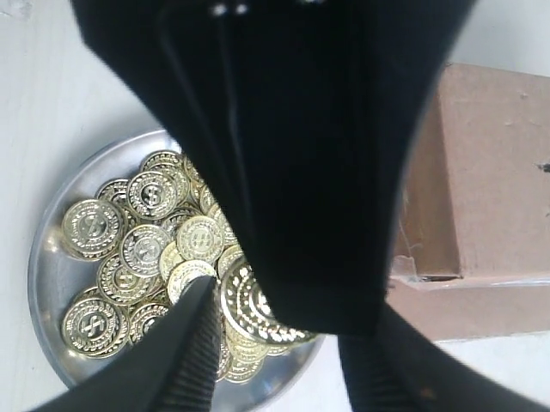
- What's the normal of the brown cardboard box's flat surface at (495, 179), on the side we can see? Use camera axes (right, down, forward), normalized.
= (0.30, -0.16, -0.94)
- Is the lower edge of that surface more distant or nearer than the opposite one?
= Nearer.
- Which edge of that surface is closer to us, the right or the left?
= Left.
